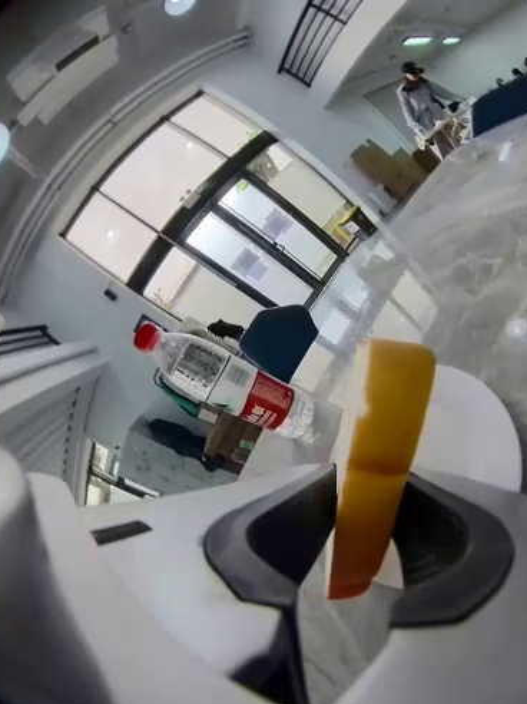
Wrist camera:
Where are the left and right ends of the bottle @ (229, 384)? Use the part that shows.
(137, 330) and (317, 425)
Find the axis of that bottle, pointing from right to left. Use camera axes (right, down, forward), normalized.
[-0.86, -0.50, -0.10]
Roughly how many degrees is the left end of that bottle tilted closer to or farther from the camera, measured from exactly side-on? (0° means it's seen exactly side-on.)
closer by 3 deg
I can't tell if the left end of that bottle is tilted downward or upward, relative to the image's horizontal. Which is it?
up
